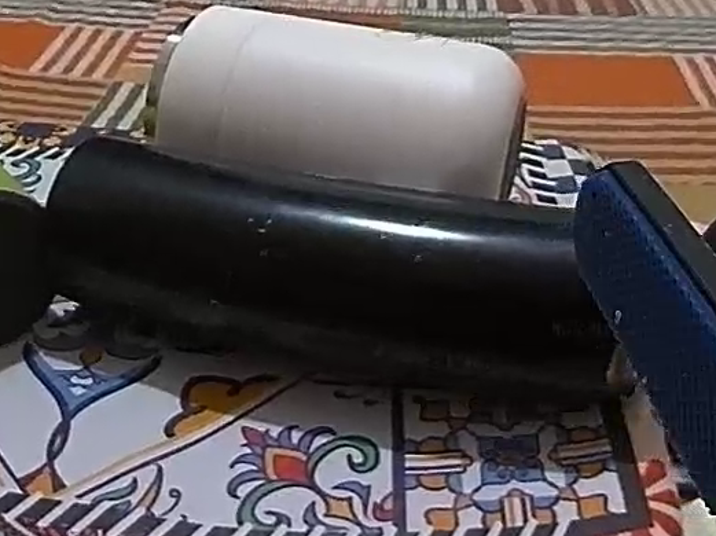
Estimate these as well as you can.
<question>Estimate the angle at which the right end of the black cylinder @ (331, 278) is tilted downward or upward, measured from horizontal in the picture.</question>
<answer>12° downward.</answer>
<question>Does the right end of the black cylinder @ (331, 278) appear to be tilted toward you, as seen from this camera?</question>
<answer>Yes.</answer>
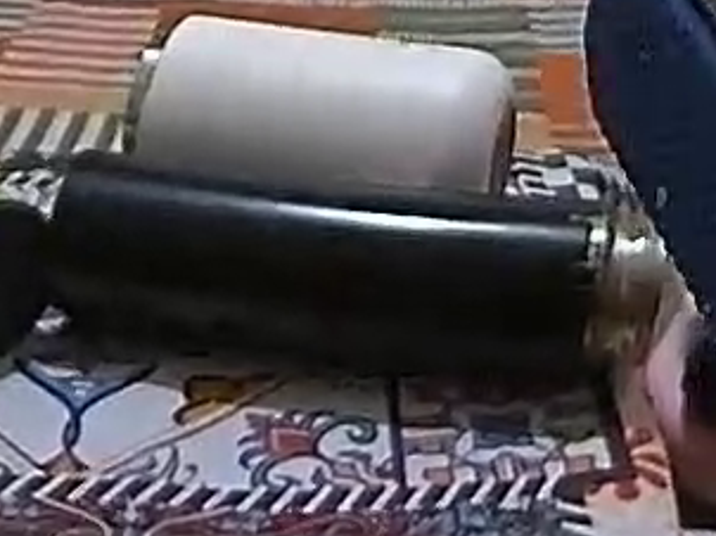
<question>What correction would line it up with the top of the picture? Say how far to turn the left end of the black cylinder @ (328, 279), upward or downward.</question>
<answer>Turn it 6° downward.</answer>
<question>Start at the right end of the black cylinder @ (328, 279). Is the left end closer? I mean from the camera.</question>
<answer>No.</answer>
